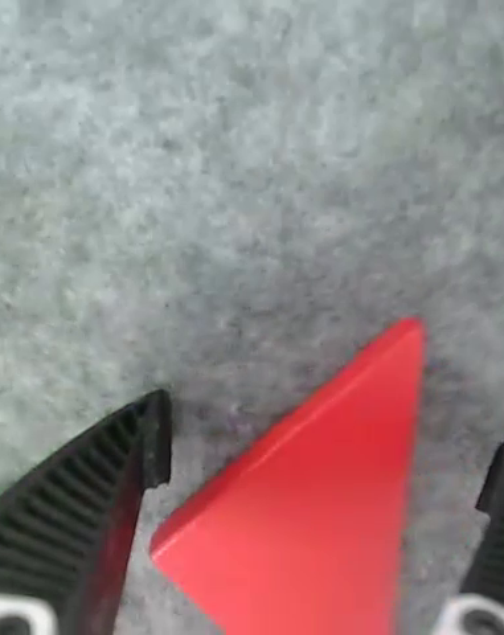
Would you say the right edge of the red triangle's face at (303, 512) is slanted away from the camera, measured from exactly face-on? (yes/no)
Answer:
yes
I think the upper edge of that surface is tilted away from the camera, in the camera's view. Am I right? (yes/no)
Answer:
no
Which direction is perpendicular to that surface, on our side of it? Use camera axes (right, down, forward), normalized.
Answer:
(0.11, 0.25, -0.96)
